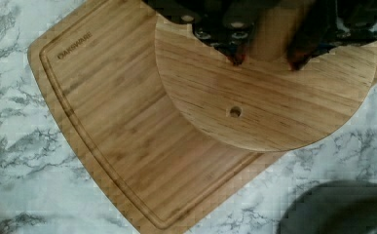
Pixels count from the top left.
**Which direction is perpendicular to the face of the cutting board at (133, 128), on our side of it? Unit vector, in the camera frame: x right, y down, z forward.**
[-0.17, -0.14, -0.98]

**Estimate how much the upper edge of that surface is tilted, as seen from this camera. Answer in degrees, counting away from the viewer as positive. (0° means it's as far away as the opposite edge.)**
6

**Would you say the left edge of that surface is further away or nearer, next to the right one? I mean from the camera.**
further away

